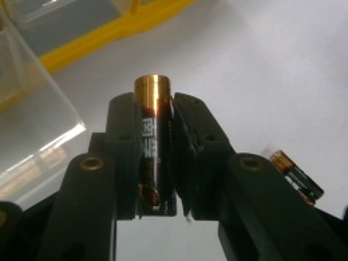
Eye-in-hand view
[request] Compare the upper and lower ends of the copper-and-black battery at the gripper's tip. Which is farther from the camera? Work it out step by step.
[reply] Ends: upper 154,75; lower 157,214
Axis, lower to upper (right, down, forward): (-0.04, -0.92, 0.39)
Result: upper
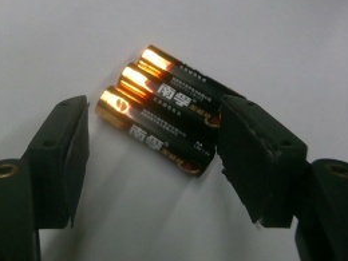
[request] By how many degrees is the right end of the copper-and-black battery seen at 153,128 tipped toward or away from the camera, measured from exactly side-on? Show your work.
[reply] Ends: right 208,164; left 101,95
Axis, left to right (right, down, forward): (0.84, 0.54, -0.04)
Result: 6 deg toward
